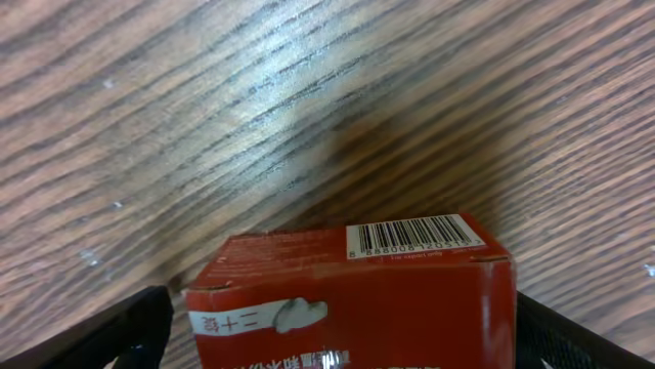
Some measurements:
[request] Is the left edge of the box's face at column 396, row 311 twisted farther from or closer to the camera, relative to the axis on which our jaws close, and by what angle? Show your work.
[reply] Normal (right, down, forward): x=-0.06, y=0.15, z=-0.99
Line between the fingertips: x=1.00, y=0.01, z=0.00
Result: Farther from the camera by 3 degrees
